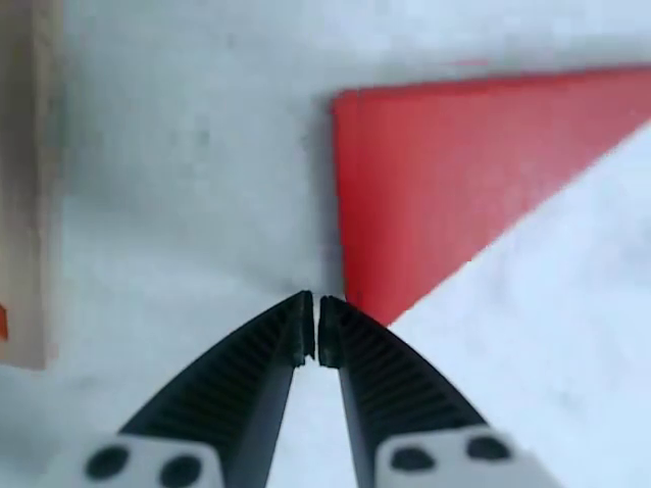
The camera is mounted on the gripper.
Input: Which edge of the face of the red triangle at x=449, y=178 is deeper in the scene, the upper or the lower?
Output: The lower edge.
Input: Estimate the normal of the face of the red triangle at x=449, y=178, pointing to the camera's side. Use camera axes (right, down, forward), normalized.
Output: x=-0.08, y=0.46, z=-0.88
